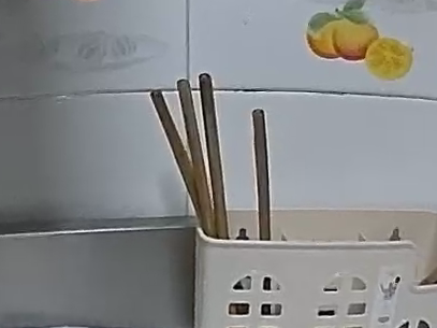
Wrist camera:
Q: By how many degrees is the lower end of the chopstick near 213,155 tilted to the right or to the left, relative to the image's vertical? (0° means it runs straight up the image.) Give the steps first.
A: Ends: lower 222,238; upper 204,73
Result: right by 6 deg
